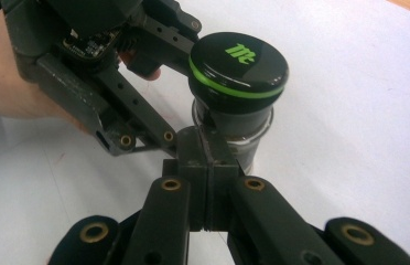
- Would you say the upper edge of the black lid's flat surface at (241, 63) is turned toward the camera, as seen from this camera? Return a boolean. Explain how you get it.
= Normal (right, down, forward): x=0.10, y=-0.57, z=-0.82
Result: False
